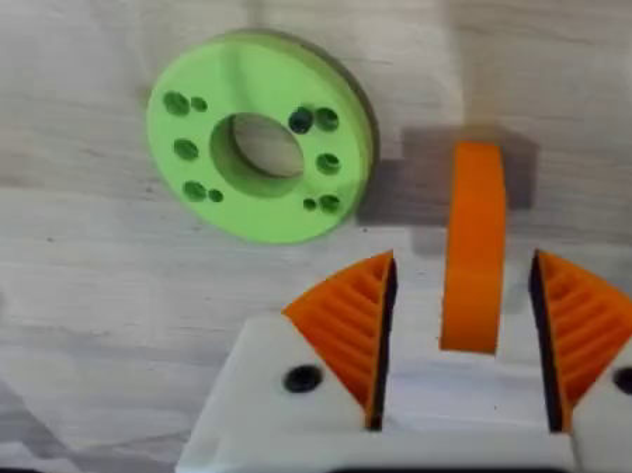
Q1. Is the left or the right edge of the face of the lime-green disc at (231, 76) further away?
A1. left

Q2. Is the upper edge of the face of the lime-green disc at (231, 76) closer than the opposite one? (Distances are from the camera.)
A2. yes

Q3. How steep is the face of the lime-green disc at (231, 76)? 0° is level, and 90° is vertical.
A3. 0 degrees

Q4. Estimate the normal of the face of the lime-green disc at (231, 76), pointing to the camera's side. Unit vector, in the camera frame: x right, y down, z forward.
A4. x=-0.24, y=0.54, z=-0.80

